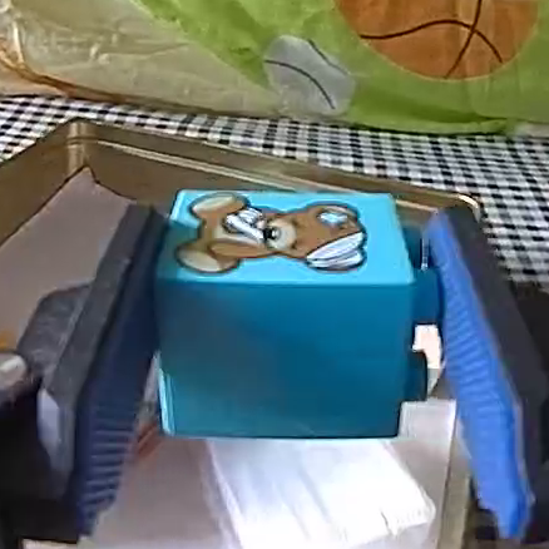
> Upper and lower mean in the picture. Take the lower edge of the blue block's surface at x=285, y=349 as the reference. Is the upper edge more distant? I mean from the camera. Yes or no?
no
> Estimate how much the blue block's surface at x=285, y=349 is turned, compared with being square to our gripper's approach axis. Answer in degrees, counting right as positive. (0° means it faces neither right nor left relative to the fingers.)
-3
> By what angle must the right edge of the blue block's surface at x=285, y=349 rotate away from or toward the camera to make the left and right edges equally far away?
turn it 3° away from the camera
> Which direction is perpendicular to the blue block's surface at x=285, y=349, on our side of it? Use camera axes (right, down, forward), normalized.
(-0.06, 0.47, -0.88)
